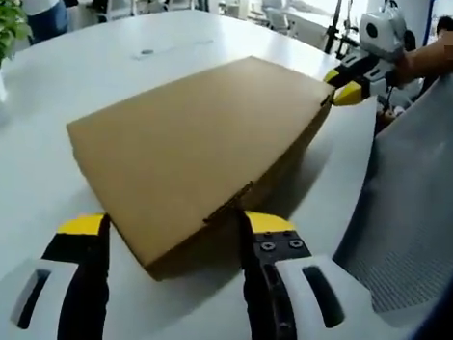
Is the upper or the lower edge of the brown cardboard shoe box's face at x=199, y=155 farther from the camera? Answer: The upper edge.
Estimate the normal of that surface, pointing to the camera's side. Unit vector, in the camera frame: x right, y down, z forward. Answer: x=0.13, y=-0.64, z=-0.76
